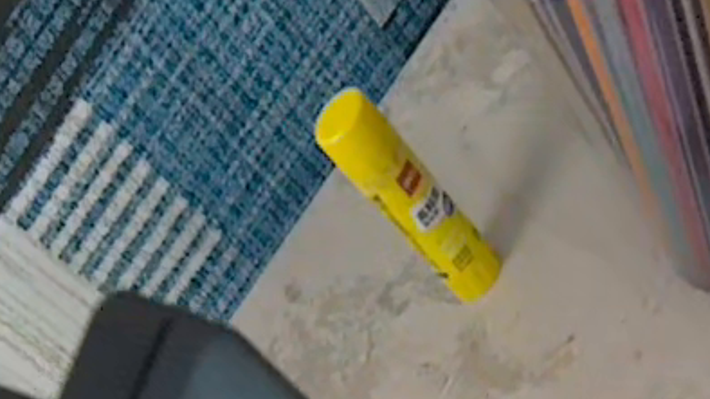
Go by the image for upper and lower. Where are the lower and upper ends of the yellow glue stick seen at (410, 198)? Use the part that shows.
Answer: (489, 286) and (327, 105)
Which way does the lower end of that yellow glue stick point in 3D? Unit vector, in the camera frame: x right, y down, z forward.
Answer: (0.64, 0.58, 0.50)
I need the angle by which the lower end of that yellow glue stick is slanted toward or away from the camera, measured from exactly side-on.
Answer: Away by 32°.
